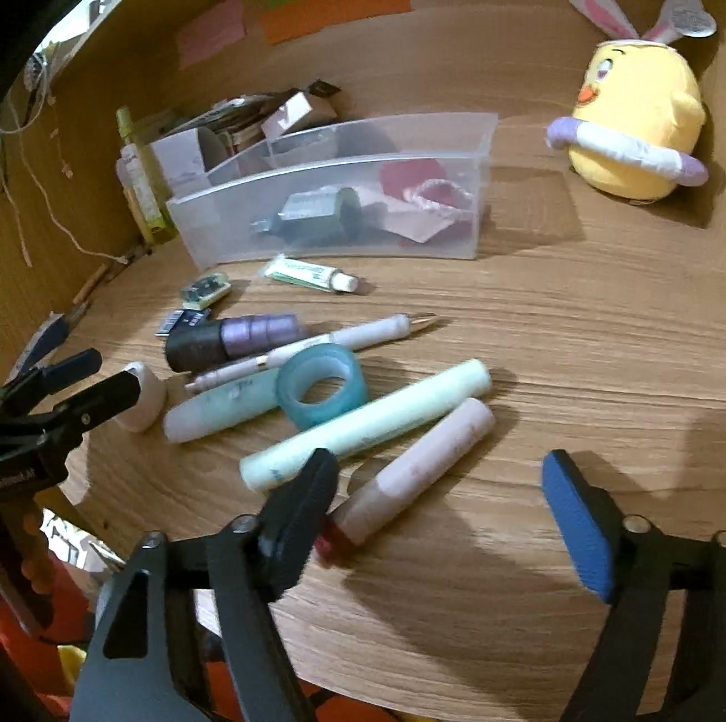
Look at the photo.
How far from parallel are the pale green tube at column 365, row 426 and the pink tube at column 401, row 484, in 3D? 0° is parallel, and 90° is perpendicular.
20 degrees
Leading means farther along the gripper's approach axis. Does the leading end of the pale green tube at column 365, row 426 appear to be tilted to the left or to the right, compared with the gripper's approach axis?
to the right
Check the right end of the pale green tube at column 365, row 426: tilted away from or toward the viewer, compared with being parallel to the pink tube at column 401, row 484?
toward the viewer
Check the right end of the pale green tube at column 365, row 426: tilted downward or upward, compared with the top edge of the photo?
upward
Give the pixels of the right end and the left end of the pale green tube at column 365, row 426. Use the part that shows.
column 490, row 374 and column 240, row 474
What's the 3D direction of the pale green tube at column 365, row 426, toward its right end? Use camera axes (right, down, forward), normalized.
(0.93, -0.35, 0.03)
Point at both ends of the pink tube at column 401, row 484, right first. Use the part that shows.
column 486, row 406 and column 313, row 557
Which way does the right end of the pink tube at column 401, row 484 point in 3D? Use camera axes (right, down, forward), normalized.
(0.79, -0.56, 0.27)
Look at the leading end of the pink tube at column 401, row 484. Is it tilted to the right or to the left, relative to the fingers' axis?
to the right
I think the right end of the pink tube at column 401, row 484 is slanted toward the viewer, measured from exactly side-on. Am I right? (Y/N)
N
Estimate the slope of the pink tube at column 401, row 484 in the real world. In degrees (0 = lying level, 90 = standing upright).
1 degree
